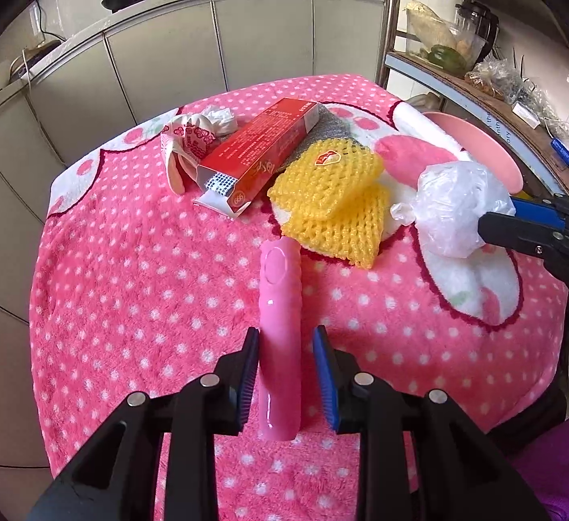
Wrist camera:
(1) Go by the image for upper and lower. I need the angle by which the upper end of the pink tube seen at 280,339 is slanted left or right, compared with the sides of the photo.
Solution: 0 degrees
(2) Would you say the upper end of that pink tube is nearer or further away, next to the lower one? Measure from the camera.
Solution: further away
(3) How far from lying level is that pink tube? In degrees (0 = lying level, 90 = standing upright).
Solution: 4 degrees
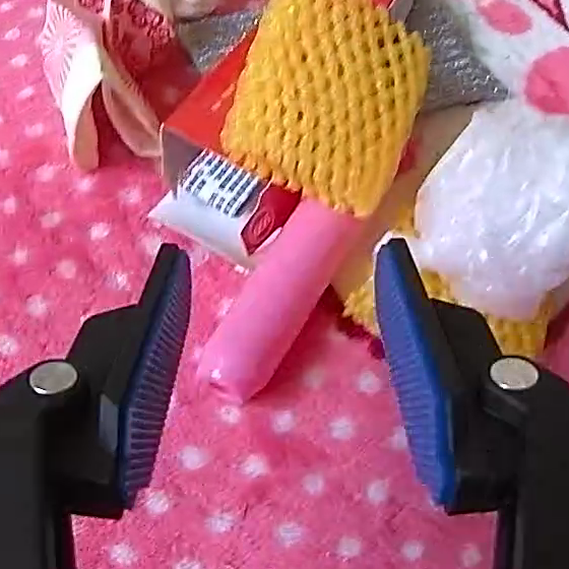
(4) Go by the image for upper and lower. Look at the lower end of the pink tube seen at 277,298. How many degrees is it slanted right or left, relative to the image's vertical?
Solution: 32 degrees left
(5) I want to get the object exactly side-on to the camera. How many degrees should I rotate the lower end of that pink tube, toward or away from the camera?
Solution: turn it 21 degrees away from the camera
